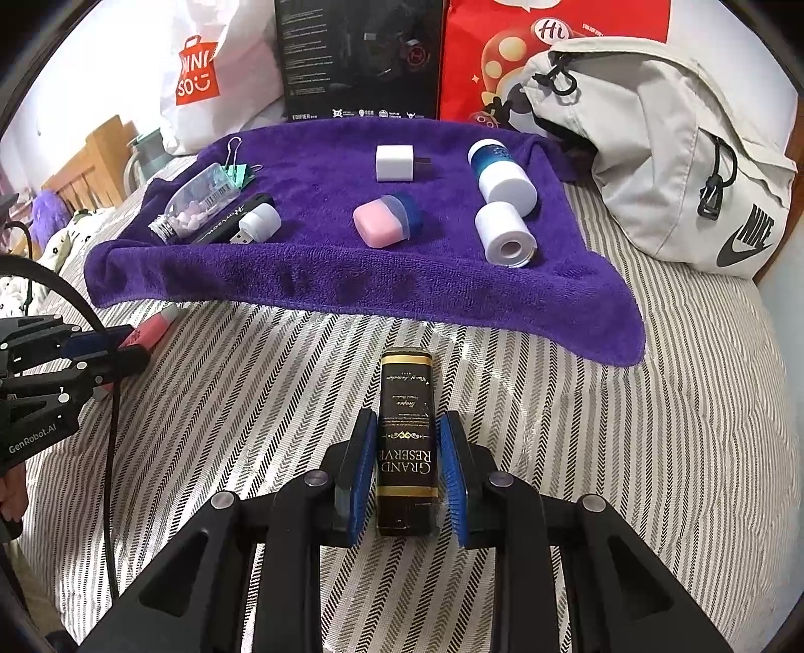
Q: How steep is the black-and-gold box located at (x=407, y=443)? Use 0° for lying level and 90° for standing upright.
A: 1°
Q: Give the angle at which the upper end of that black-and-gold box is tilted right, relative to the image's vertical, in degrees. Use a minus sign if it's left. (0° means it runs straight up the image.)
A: 0
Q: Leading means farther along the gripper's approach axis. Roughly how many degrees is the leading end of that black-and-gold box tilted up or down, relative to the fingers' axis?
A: up by 44°
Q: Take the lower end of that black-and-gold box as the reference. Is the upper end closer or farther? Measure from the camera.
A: farther
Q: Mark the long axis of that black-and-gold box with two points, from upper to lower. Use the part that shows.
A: (x=407, y=349) and (x=406, y=536)
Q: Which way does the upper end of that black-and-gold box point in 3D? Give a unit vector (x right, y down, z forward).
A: [0.01, -0.83, 0.56]
